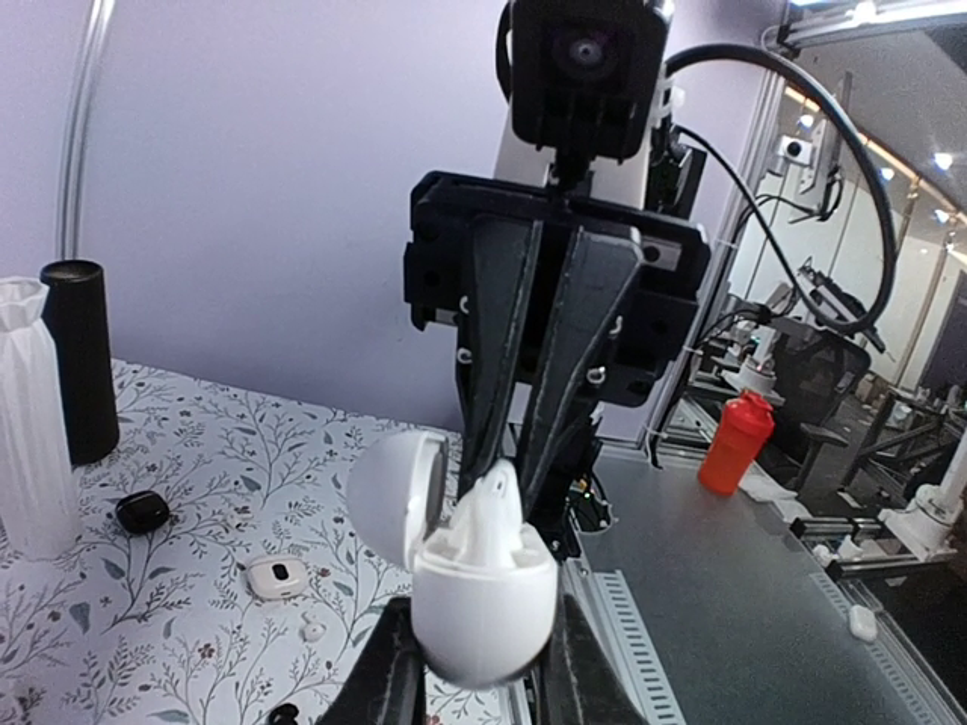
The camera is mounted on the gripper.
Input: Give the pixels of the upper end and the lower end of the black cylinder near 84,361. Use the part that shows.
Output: 79,259 and 98,462
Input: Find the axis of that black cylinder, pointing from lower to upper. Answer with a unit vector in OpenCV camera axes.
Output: (0.21, -0.91, -0.35)
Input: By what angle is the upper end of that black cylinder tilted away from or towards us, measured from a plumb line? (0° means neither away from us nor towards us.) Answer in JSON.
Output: {"direction": "away", "degrees": 2}
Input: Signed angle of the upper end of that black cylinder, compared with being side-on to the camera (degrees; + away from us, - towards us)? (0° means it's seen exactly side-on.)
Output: -24
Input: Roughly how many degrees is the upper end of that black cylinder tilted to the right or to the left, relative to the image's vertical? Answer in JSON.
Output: {"direction": "left", "degrees": 5}
